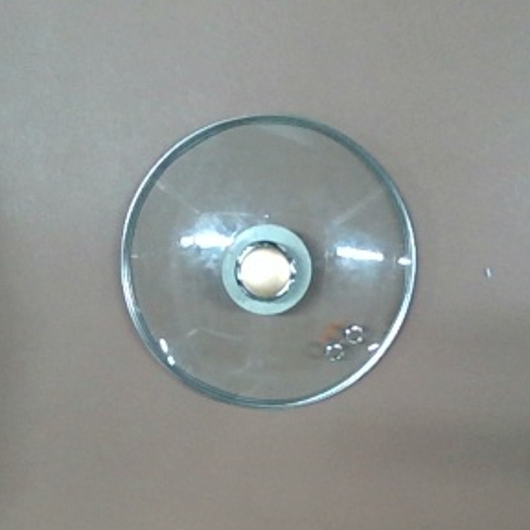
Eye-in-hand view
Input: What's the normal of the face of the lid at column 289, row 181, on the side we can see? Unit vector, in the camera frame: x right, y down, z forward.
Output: x=-0.04, y=0.05, z=-1.00
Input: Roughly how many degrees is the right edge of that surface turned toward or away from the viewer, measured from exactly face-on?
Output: 1° toward
